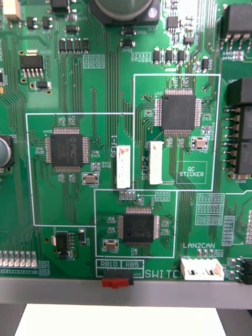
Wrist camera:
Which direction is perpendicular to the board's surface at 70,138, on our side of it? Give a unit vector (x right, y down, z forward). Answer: (-0.02, 0.16, -0.99)
